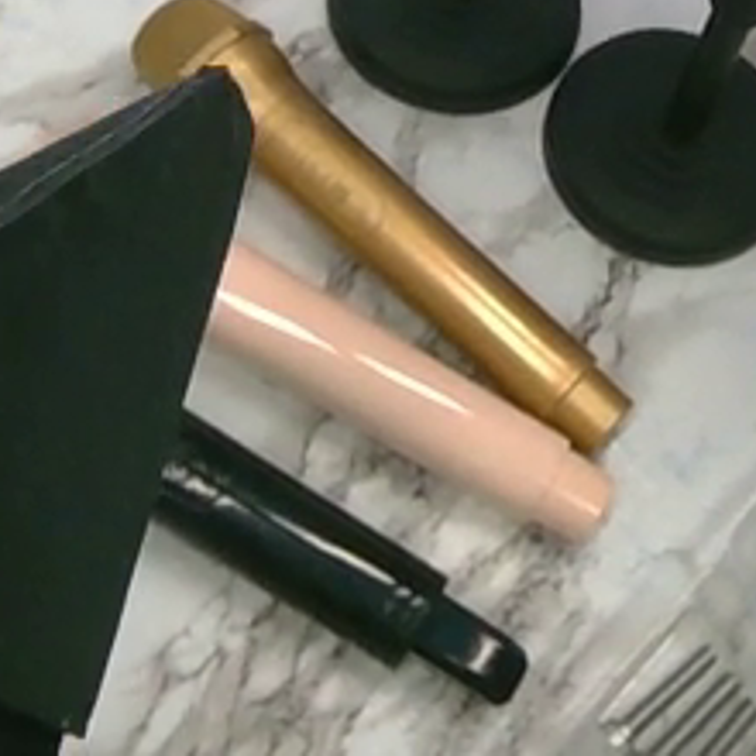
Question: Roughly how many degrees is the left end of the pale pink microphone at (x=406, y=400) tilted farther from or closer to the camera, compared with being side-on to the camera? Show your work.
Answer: Ends: left (x=208, y=283); right (x=605, y=516)
Axis, right to left (right, down, forward): x=-0.85, y=-0.51, z=0.11
Result: farther from the camera by 5°

